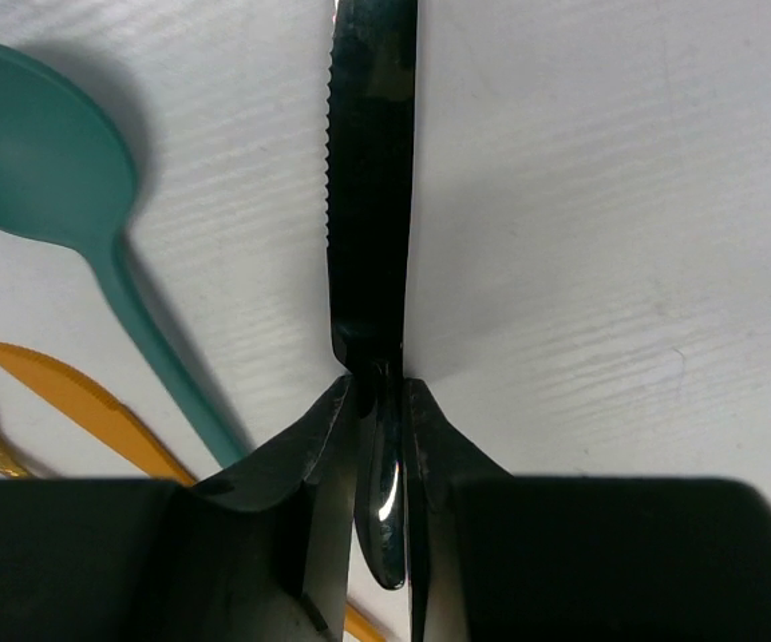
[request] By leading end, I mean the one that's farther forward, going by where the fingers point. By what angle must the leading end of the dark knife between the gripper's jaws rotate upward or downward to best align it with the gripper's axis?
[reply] Turn it 69° down.
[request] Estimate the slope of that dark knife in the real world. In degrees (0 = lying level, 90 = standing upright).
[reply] 2°.
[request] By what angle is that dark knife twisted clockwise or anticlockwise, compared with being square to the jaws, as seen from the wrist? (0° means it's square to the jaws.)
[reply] 0°.
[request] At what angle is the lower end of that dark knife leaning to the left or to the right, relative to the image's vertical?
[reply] 2° right.
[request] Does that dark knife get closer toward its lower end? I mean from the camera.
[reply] No.
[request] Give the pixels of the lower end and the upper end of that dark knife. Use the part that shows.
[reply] (383, 588) and (364, 0)
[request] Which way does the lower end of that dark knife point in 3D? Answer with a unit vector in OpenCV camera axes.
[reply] [0.02, 0.88, 0.47]
